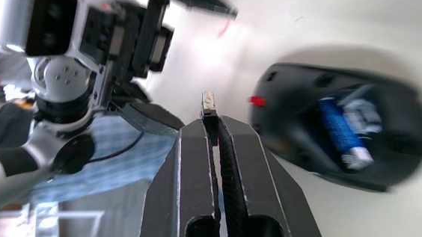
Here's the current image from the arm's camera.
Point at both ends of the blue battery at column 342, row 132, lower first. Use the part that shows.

column 363, row 167 and column 322, row 99

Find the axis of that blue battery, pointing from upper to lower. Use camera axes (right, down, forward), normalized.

x=0.31, y=0.85, z=-0.43

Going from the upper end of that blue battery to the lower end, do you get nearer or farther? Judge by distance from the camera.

nearer

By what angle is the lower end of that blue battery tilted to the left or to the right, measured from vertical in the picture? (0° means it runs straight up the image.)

right by 31°

